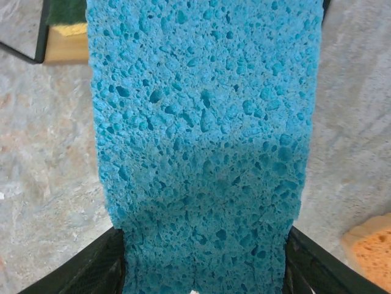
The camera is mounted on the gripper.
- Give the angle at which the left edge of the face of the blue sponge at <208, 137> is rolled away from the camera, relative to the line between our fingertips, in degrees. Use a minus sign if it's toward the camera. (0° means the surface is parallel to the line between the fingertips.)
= 2
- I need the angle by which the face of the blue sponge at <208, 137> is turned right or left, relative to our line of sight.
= 1° left.
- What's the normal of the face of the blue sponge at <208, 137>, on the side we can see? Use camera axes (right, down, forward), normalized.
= (-0.07, 0.16, -0.98)
